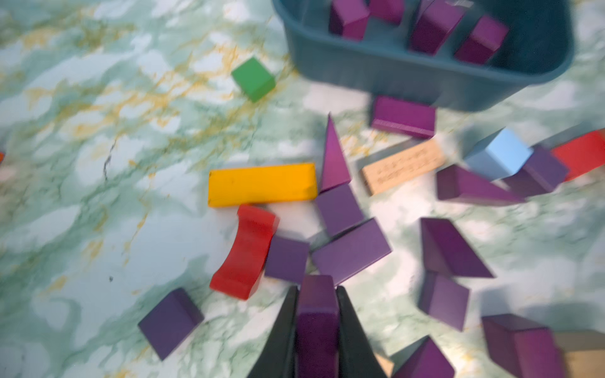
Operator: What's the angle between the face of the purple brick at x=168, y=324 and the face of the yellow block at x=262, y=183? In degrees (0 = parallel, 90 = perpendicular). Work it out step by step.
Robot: Normal (right, down, forward): x=0.01, y=-0.19, z=-0.98
Other normal: x=-0.01, y=-0.18, z=-0.98
Result: 1 degree.
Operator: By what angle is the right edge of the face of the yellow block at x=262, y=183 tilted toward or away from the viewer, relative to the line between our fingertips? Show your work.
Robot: Normal (right, down, forward): x=-0.01, y=-0.18, z=-0.98
Line between the fingertips: x=1.00, y=0.00, z=-0.05
Result: Away from the viewer by 2 degrees.
